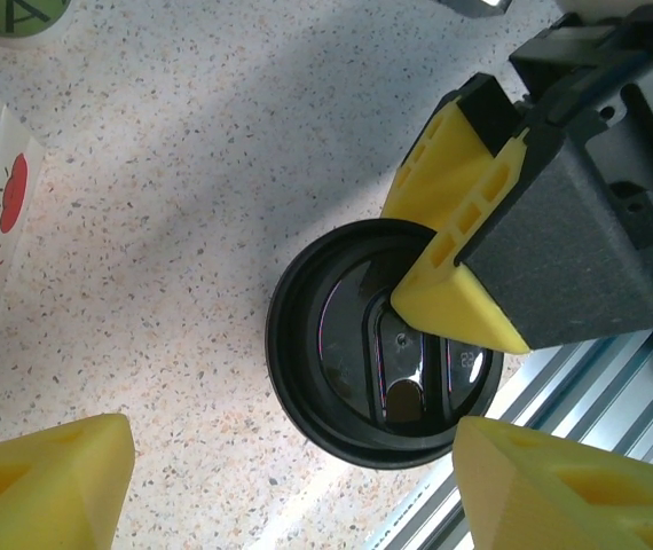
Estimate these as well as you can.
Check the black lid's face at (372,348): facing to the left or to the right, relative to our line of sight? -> To the right
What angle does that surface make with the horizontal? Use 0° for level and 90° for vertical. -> 3°
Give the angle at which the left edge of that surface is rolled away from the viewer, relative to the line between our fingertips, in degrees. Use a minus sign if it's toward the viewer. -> -13
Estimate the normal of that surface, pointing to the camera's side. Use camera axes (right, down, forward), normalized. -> x=0.29, y=-0.13, z=-0.95
